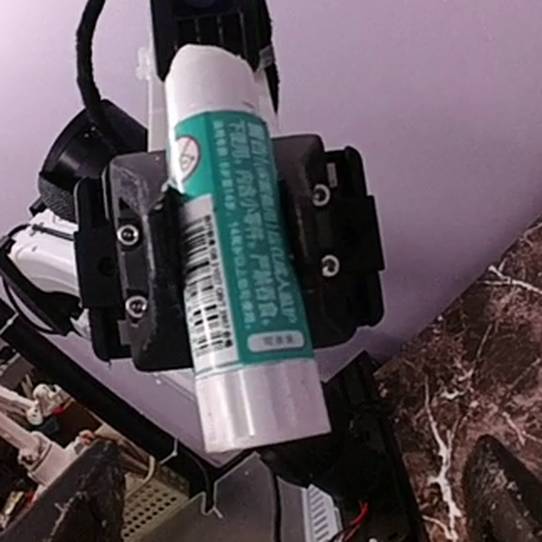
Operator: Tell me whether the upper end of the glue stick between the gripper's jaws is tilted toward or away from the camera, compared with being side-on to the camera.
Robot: away
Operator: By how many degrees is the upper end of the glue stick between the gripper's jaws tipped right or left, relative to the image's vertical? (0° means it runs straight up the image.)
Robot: 8° left
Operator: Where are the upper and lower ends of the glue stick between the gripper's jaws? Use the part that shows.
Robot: (209, 43) and (265, 445)
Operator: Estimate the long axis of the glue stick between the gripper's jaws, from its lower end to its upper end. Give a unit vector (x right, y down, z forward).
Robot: [-0.15, -0.96, 0.22]
